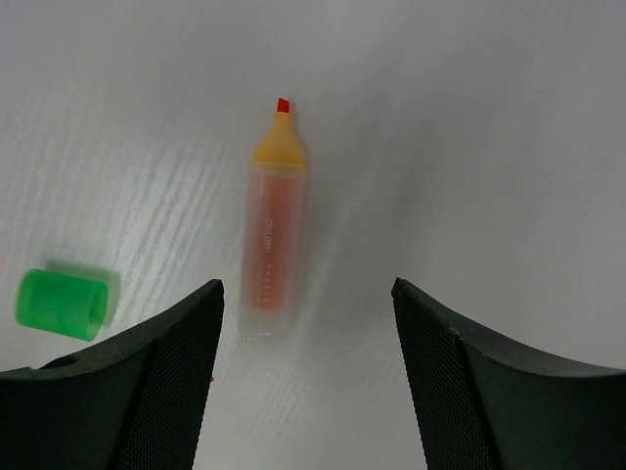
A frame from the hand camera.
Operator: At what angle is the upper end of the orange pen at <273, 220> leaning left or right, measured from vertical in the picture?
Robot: Right by 5 degrees.
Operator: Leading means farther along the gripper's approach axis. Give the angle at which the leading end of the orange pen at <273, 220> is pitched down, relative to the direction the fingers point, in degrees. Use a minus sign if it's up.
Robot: -53
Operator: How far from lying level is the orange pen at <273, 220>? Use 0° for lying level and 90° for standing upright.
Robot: 3 degrees.
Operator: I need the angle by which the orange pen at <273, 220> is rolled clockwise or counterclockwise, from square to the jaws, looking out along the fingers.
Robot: Clockwise by 8 degrees.
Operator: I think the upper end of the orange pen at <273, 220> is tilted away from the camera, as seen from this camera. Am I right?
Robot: Nope.
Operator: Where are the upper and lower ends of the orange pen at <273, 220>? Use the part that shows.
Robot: <283, 99> and <263, 339>
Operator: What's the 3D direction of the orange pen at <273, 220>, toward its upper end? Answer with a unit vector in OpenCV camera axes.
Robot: x=0.10, y=-0.97, z=-0.21
